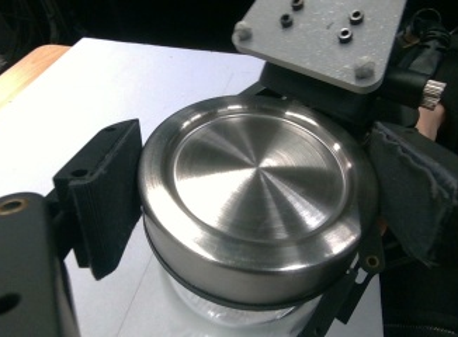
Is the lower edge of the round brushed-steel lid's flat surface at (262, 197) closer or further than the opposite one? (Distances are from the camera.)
closer
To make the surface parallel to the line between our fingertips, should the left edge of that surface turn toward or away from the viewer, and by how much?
turn it 4 degrees away from the viewer
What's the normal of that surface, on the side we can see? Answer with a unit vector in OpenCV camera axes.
(0.04, -0.60, -0.80)
